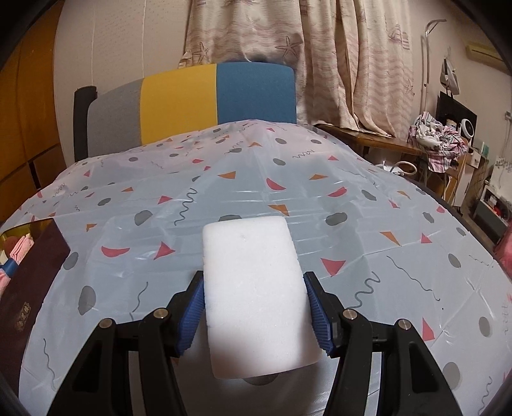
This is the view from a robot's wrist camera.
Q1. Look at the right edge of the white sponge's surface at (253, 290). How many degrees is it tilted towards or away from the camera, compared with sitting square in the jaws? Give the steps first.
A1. Normal (right, down, forward): [0.03, -0.67, -0.74]
Line between the fingertips: [1.00, 0.00, 0.01]
Result: Away from the camera by 1 degree.

